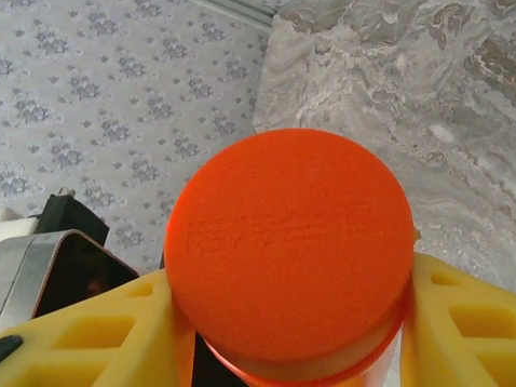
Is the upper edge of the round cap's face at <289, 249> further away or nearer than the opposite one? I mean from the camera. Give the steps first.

Normal (right, down, forward): [-0.15, -0.45, -0.88]
Result: further away

